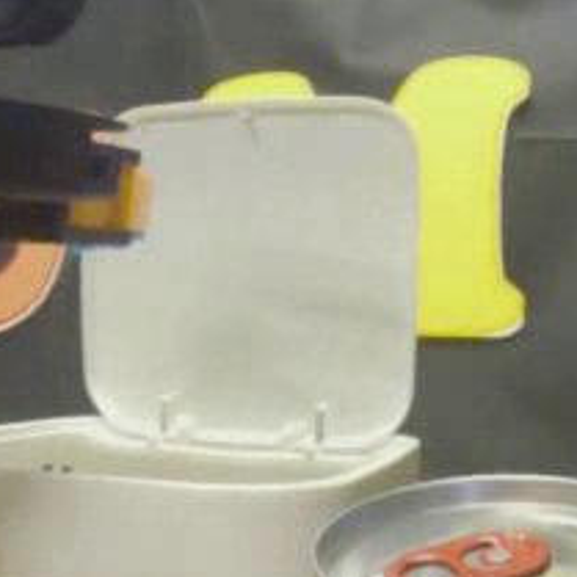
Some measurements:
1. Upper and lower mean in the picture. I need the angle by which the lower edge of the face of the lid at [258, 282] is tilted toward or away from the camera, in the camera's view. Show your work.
Normal (right, down, forward): (-0.33, 0.03, -0.94)
Result: 2° away from the camera
